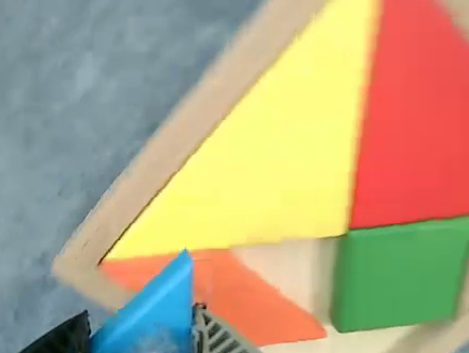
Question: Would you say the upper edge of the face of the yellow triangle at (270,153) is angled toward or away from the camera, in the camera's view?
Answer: toward the camera

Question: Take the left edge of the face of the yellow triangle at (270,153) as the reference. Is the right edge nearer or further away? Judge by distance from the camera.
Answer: further away

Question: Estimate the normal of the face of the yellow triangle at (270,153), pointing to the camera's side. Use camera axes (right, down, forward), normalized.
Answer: (0.21, 0.27, -0.94)

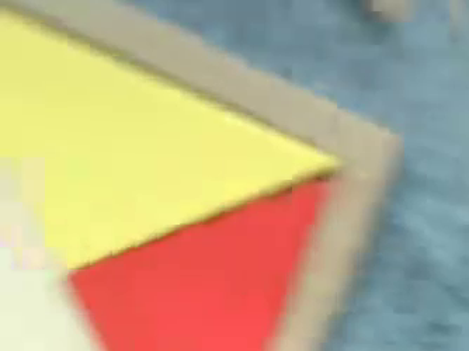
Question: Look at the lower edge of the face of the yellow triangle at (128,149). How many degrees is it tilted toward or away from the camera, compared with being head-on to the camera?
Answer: toward the camera by 1°

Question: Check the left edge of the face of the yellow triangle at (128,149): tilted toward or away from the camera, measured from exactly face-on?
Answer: away from the camera

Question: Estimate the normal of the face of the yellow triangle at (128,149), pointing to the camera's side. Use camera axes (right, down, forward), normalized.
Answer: (-0.35, 0.01, -0.94)

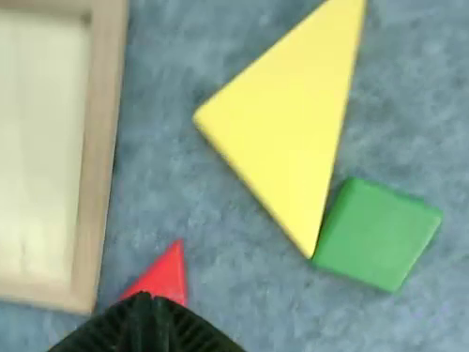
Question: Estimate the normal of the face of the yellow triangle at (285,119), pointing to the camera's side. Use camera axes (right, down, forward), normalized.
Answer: (0.04, 0.21, -0.98)

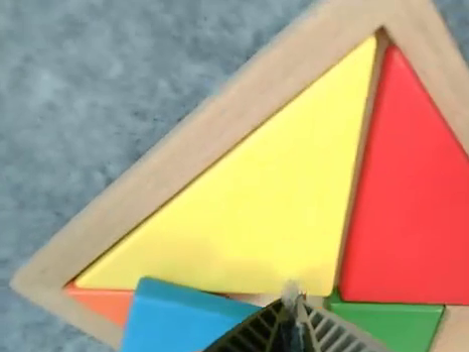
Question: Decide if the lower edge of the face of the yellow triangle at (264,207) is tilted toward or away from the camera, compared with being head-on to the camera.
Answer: away from the camera

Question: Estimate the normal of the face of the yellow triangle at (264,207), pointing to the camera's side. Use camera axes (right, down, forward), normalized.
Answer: (-0.08, 0.45, -0.89)

